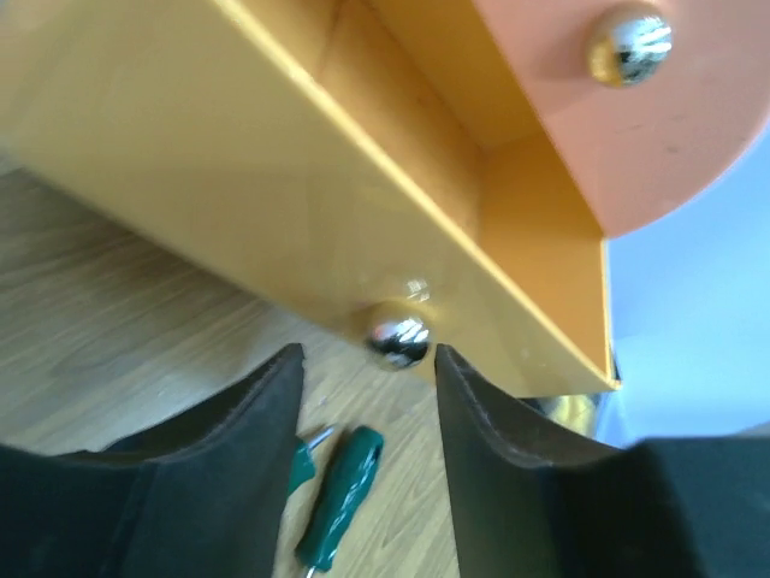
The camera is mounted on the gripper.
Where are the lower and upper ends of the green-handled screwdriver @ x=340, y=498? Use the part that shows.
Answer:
x=303, y=576 and x=372, y=429
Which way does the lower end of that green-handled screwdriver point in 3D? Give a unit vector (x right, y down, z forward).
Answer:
(-0.42, 0.78, -0.47)
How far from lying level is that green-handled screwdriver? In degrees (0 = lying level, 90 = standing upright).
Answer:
8 deg
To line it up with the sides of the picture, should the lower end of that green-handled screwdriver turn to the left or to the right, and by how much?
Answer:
turn it 25 deg right
